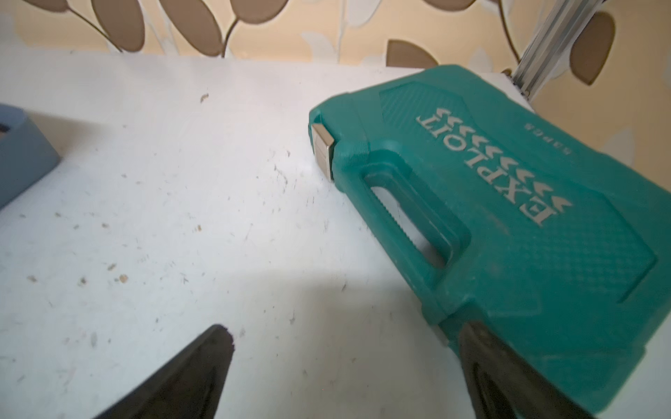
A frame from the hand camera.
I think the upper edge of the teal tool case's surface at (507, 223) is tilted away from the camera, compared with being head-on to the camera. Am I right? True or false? True
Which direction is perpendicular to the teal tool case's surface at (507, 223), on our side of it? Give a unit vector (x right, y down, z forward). x=0.02, y=-0.58, z=-0.81
